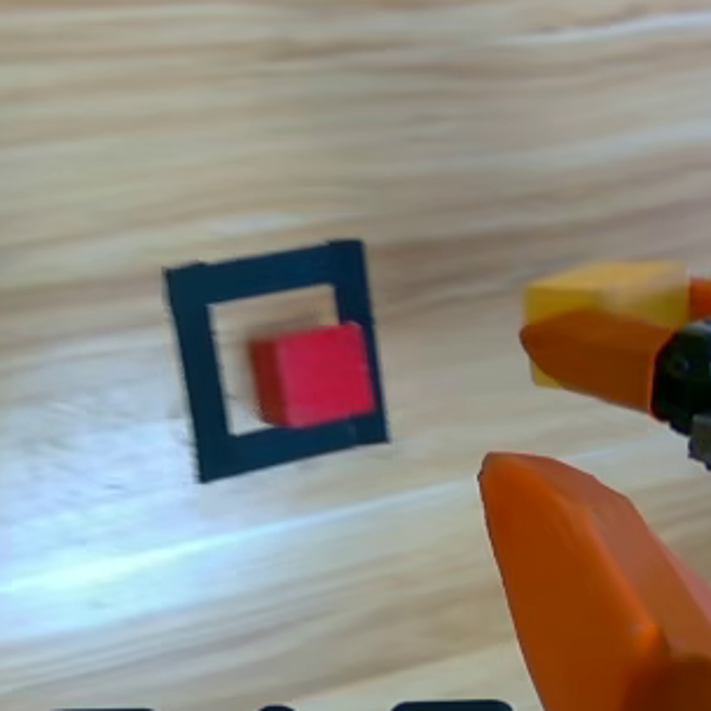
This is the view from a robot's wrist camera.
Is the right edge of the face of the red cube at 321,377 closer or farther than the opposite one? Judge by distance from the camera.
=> Farther
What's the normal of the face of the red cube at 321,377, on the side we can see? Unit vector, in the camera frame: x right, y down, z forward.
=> [0.39, 0.07, -0.92]
